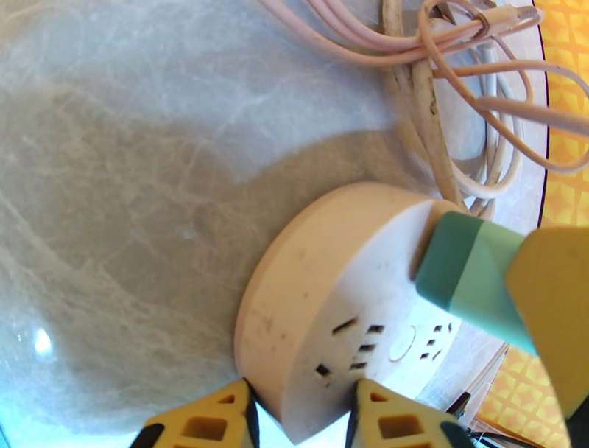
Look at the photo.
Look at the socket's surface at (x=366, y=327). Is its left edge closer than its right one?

yes

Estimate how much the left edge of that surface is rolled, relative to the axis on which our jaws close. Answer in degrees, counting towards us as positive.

31

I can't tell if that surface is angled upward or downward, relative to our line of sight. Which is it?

down

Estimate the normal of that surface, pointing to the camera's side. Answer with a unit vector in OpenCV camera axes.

x=0.52, y=0.27, z=-0.81

